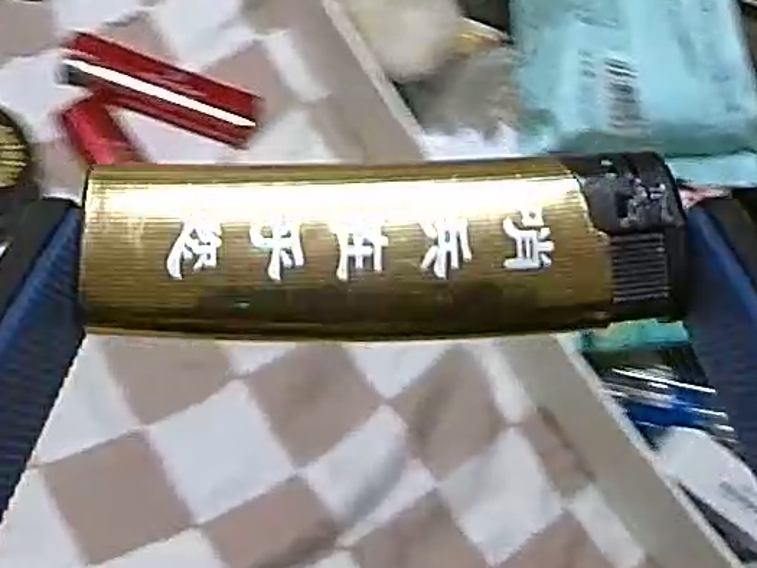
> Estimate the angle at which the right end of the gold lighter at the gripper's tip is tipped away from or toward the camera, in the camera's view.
away from the camera by 1°
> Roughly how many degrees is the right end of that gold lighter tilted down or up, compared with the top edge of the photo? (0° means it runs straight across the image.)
up by 2°
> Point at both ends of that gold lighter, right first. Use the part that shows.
684,237 and 75,254
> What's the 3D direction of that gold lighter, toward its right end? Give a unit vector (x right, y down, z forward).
(1.00, -0.03, 0.02)
